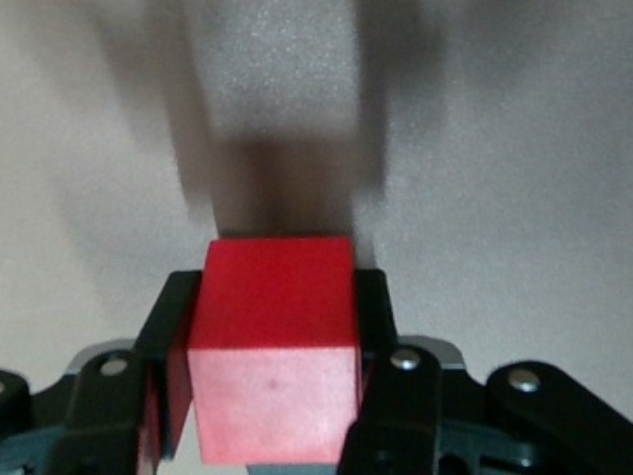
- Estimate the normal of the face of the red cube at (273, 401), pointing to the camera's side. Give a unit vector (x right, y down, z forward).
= [-0.04, 0.58, -0.82]
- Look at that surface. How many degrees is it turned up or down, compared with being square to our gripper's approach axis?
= 14° down
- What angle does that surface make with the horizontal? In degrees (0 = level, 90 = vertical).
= 11°
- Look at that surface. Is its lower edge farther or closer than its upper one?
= farther
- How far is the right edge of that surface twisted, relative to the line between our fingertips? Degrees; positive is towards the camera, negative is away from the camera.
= 2
